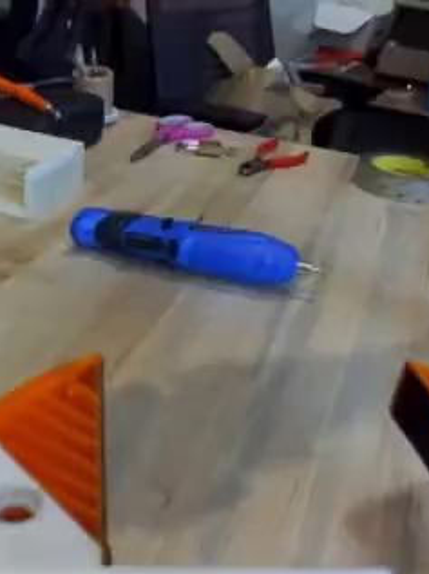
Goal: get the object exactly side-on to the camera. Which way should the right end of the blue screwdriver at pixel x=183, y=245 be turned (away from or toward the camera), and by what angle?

turn it away from the camera by 14°

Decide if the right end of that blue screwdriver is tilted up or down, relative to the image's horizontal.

down

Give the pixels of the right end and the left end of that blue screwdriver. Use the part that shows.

x=299, y=268 and x=71, y=223

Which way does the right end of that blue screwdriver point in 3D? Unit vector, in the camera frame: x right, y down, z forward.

(0.96, 0.21, -0.18)

